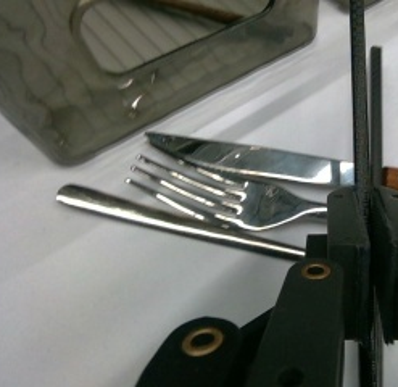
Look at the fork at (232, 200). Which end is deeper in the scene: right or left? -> Left
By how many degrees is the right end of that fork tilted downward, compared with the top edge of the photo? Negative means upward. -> 10
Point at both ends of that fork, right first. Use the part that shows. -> (325, 216) and (126, 181)
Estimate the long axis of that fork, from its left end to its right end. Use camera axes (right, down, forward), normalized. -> [0.90, 0.17, -0.41]
